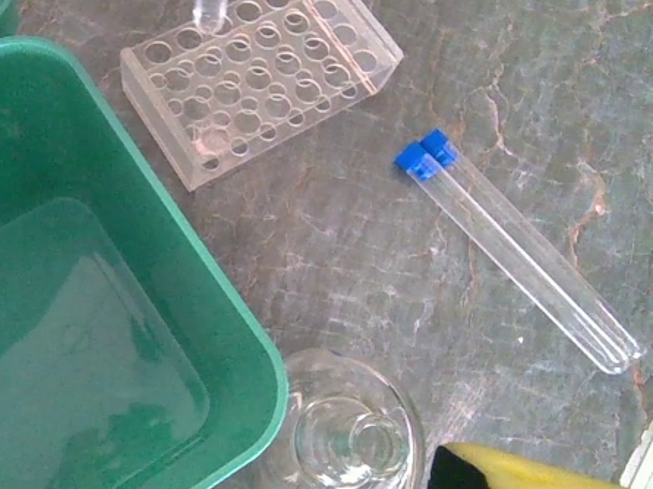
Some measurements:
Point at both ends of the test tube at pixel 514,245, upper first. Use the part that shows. 413,142 and 632,366
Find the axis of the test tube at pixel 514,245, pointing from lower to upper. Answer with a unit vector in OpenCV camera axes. x=-0.65, y=-0.75, z=0.08
